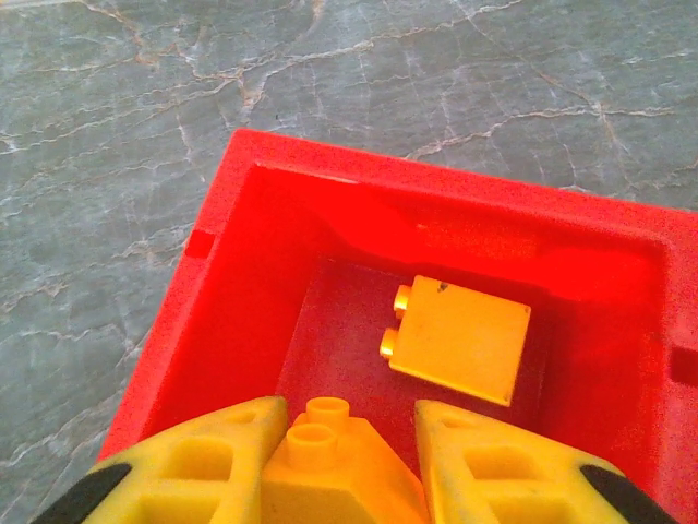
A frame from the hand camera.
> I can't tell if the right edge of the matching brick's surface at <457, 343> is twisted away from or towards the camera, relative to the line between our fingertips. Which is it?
Towards the camera.
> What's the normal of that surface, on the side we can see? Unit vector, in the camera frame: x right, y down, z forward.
[-0.16, -0.30, -0.94]
